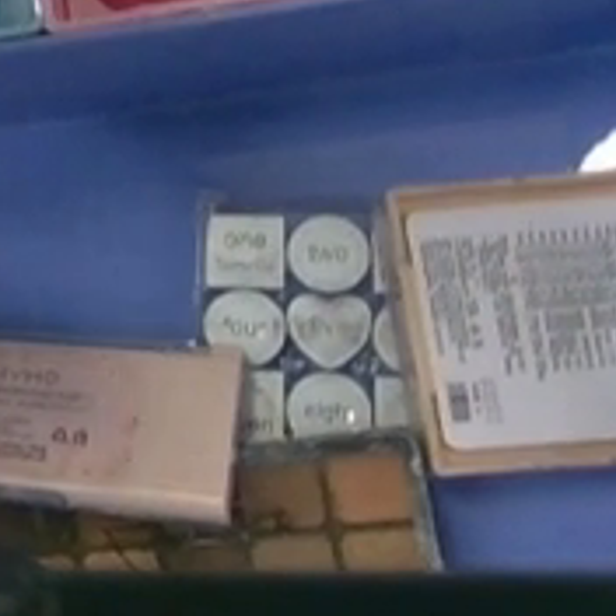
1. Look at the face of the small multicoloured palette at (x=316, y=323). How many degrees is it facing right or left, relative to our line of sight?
right by 5 degrees
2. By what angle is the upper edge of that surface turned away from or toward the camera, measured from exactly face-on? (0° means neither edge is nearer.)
away by 8 degrees
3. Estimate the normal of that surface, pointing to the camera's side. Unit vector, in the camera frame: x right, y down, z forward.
x=0.08, y=-0.15, z=-0.99
